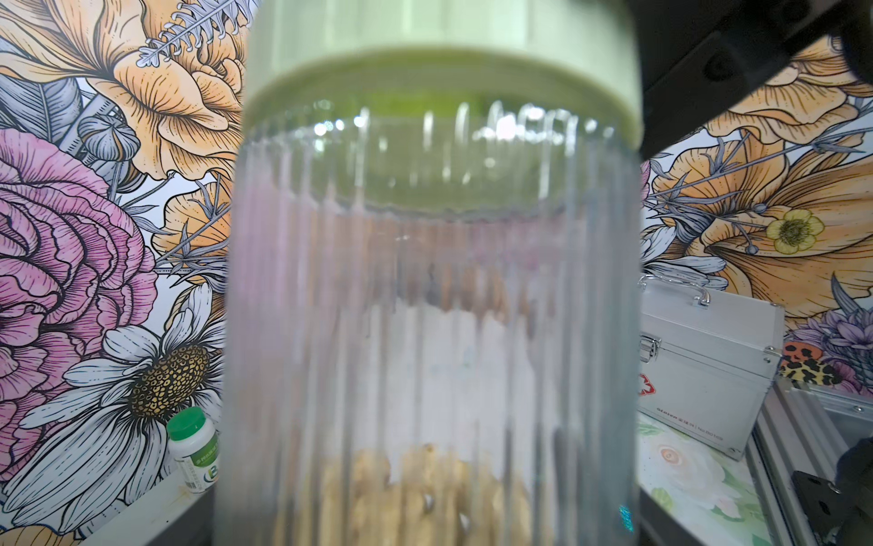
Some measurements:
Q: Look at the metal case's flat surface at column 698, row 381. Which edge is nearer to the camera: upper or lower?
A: The upper edge
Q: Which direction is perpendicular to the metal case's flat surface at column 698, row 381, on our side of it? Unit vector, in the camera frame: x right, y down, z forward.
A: [-0.66, 0.29, -0.69]
